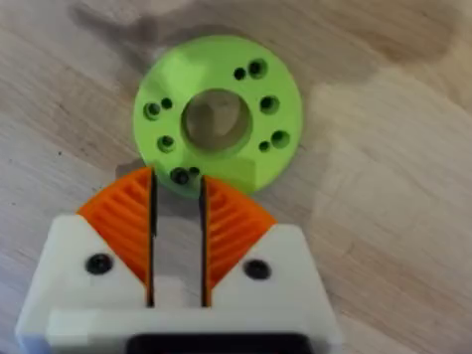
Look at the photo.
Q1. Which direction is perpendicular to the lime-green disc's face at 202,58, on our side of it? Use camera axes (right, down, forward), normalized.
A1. x=0.10, y=0.27, z=-0.96

